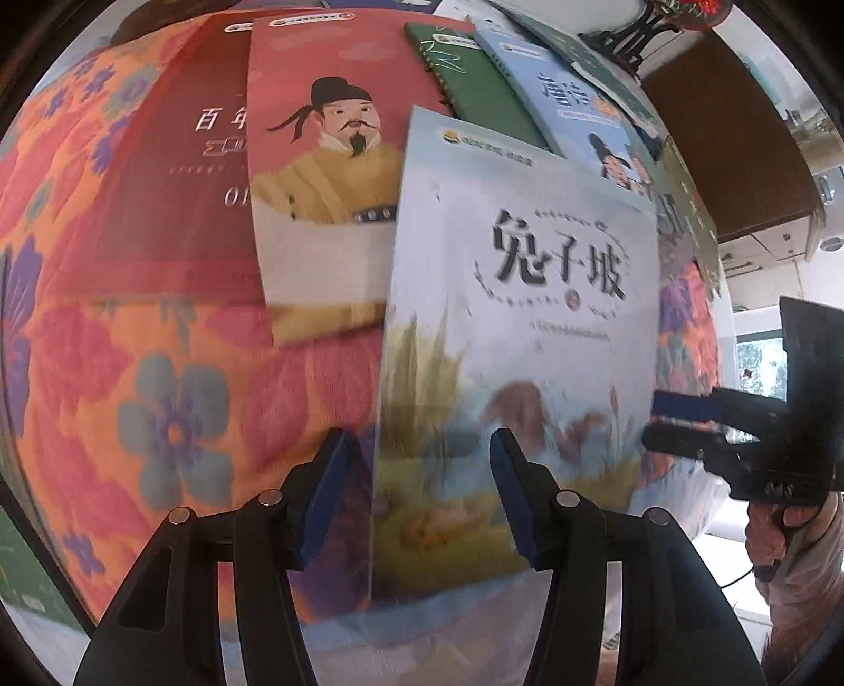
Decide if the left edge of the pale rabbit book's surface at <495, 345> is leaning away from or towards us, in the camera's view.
towards us
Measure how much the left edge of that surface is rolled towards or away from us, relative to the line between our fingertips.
towards us by 15 degrees
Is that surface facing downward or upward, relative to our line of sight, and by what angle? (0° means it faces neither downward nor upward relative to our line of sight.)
upward by 1 degree
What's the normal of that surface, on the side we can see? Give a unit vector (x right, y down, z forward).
(0.28, -0.02, -0.96)
